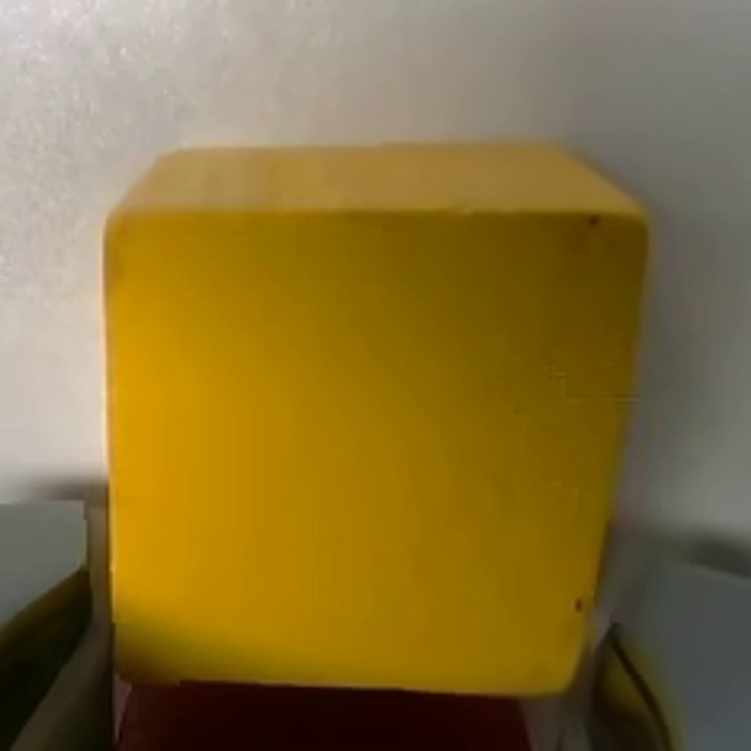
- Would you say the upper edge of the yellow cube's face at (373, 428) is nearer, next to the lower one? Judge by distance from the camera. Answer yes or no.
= Yes
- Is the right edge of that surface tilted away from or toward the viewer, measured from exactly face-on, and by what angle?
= 3° away
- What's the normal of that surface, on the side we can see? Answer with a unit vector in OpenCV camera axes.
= x=0.05, y=0.19, z=-0.98
